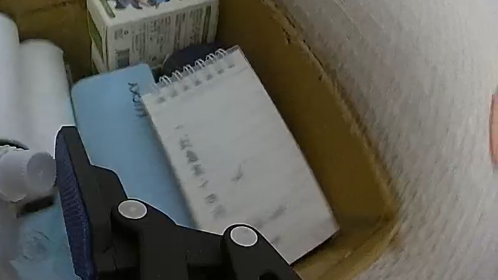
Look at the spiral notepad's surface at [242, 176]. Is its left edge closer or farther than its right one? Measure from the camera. Closer.
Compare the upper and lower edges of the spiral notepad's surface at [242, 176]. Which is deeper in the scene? Upper.
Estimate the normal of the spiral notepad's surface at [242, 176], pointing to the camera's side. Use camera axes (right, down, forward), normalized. [0.15, -0.46, -0.87]
